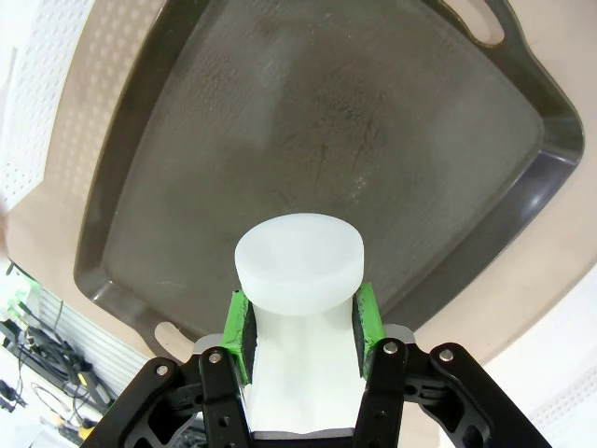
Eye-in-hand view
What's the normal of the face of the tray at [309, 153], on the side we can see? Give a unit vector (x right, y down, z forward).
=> [-0.10, 0.48, -0.87]
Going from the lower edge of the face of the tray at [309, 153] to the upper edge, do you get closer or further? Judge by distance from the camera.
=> Closer
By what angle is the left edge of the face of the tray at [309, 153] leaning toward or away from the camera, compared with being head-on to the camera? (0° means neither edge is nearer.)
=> Away from the camera by 4°
